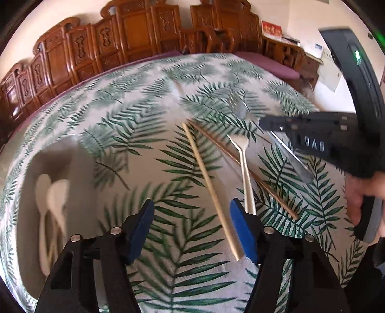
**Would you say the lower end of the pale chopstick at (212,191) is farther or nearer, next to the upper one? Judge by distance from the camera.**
Nearer.

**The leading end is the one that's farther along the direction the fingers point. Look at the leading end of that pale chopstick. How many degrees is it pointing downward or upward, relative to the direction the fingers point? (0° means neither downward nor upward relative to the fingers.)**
Up by 40°.

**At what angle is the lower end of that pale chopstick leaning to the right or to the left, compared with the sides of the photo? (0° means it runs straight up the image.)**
Right by 22°.

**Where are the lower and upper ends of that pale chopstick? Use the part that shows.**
(239,259) and (183,122)

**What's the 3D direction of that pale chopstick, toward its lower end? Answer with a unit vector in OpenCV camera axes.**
x=0.29, y=0.76, z=-0.58

